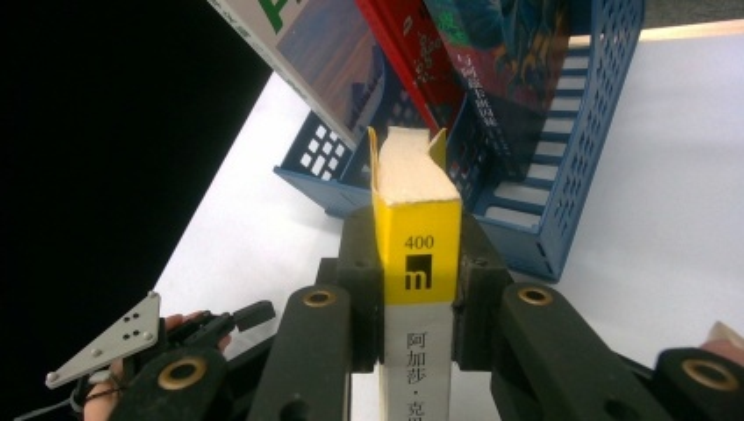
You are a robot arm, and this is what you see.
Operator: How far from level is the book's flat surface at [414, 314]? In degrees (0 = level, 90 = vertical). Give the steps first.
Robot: Normal (right, down, forward): (0.07, 0.27, -0.96)
Up: (-0.49, -0.42, -0.76)
Result: 54 deg.
